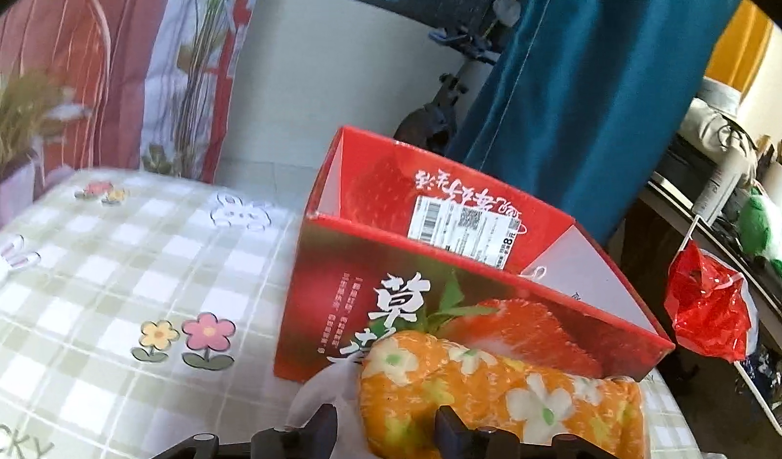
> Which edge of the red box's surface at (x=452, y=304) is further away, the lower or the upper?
lower
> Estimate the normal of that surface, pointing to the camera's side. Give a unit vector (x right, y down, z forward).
x=0.03, y=0.44, z=-0.90
